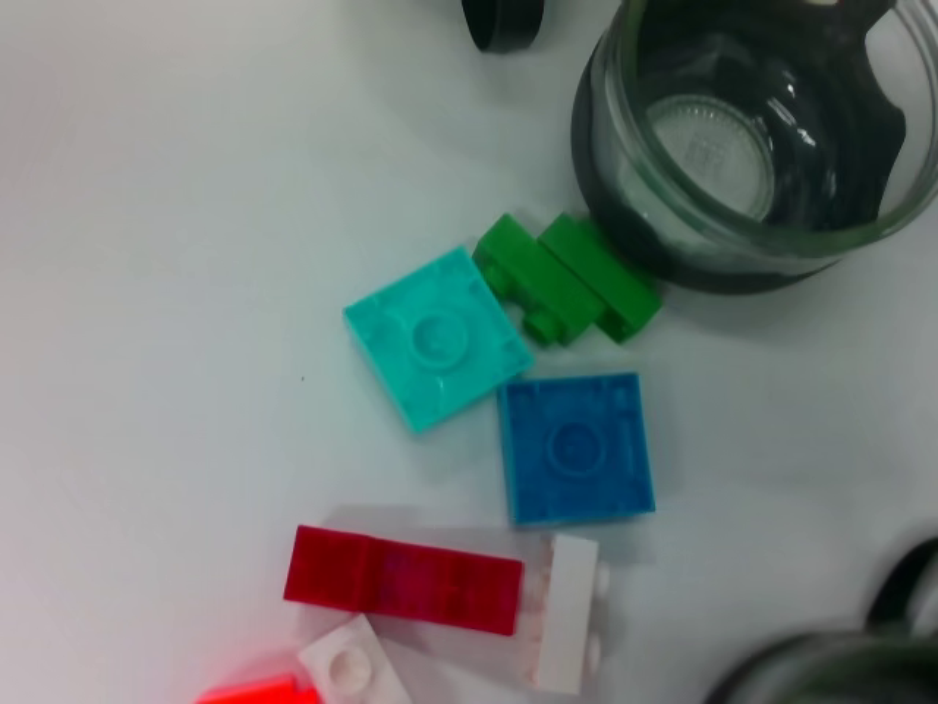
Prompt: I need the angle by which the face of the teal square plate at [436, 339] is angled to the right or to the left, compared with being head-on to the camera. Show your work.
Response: Normal (right, down, forward): (0.10, -0.17, -0.98)
Result: 4 degrees right

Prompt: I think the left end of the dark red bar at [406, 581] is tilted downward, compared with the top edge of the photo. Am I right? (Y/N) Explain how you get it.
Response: Ends: left [290, 558]; right [521, 603]
Result: N

